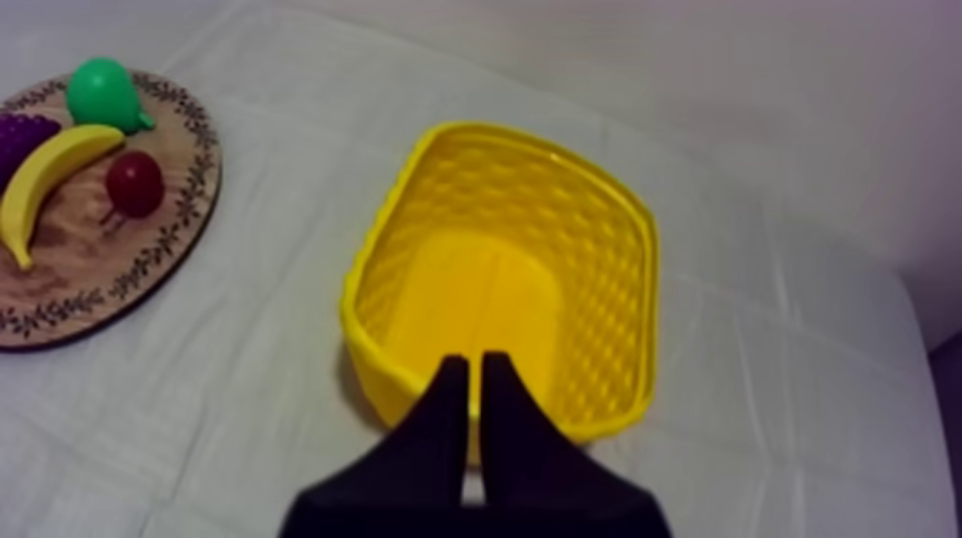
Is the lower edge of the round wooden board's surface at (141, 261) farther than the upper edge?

No

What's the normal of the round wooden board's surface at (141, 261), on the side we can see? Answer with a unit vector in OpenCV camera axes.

(0.18, -0.58, -0.80)

